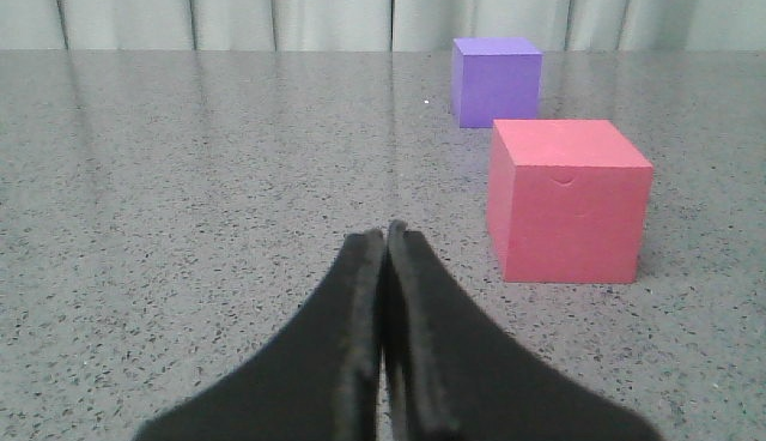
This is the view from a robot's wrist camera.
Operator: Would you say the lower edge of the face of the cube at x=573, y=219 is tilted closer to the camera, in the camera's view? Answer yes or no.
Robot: no
